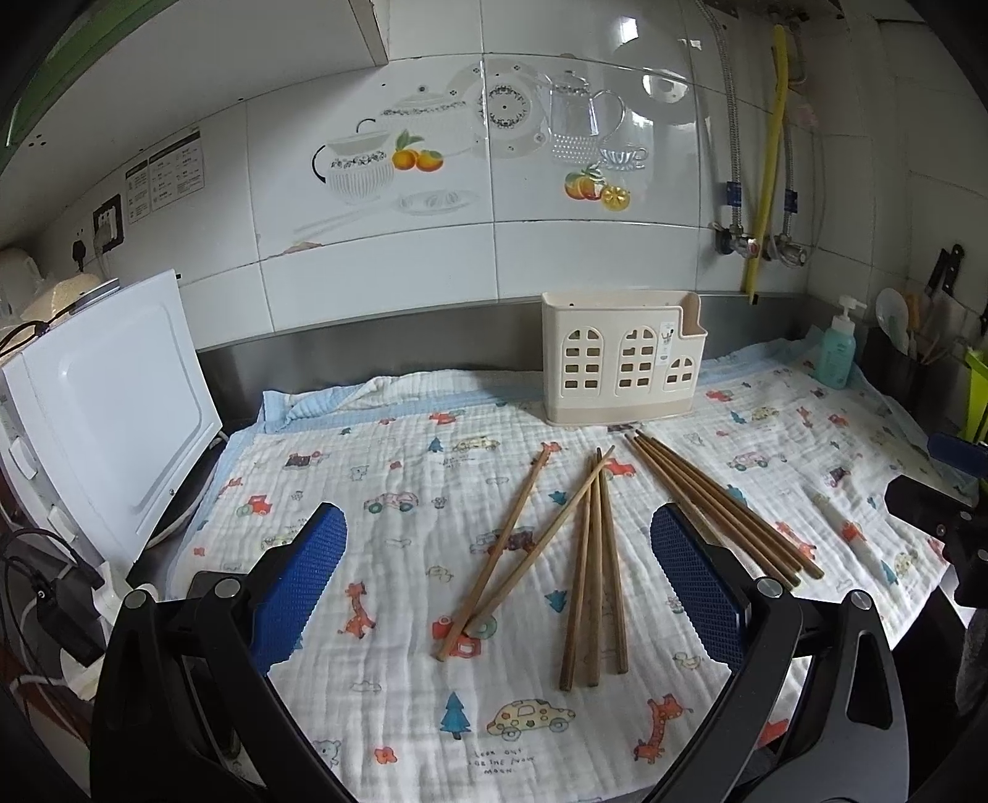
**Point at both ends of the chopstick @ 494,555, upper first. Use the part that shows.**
546,446 and 439,660

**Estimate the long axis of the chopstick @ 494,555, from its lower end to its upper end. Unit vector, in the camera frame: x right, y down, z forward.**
[0.37, -0.49, 0.79]

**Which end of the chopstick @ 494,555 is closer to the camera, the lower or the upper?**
lower

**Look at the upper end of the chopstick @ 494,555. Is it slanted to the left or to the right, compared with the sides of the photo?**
right

